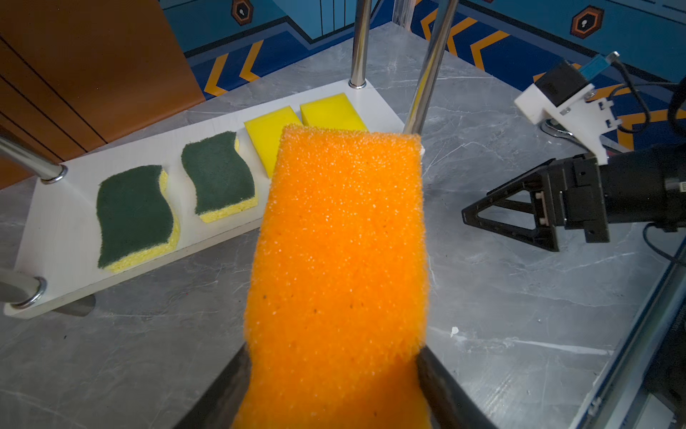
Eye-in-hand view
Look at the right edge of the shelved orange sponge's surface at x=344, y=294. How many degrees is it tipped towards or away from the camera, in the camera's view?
2° away.
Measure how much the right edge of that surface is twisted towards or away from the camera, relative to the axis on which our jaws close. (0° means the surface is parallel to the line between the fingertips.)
0°.
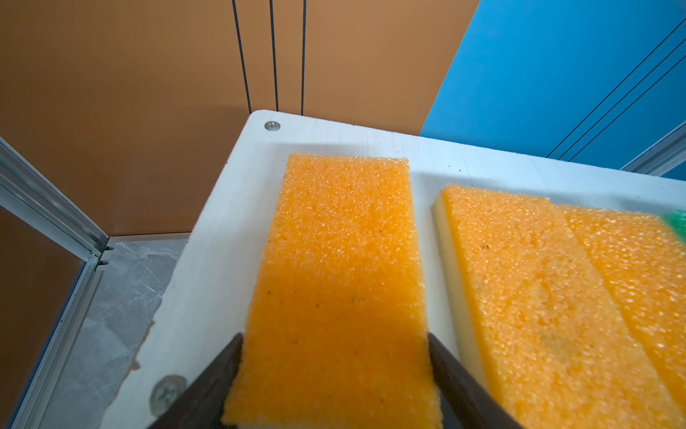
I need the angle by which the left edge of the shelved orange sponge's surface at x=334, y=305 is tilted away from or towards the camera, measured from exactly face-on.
3° towards.
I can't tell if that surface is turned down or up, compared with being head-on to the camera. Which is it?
Up.
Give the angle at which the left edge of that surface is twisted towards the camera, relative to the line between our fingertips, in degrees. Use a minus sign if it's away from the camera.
2
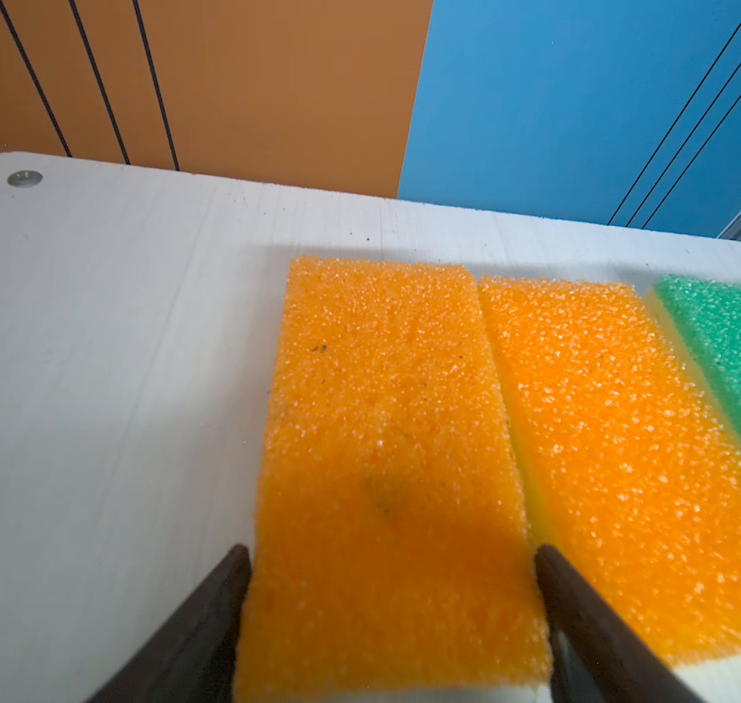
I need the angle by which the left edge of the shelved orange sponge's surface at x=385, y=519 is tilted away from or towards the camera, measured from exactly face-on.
7° towards.
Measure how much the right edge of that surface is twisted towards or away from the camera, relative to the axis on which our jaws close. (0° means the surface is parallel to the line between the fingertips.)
7° away.
